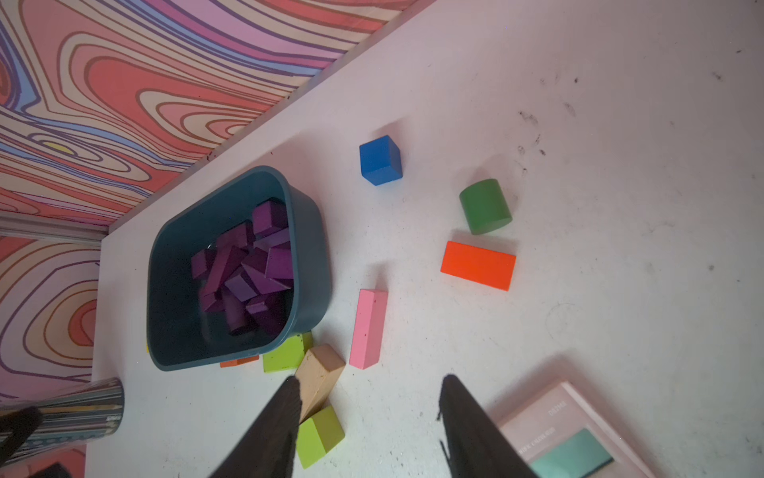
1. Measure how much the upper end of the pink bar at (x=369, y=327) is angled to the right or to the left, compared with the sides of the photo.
Right by 7°.
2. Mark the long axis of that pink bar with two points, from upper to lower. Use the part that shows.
(x=373, y=288) and (x=364, y=369)
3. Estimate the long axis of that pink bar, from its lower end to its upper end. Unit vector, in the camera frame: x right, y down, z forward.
x=0.13, y=-0.99, z=0.07
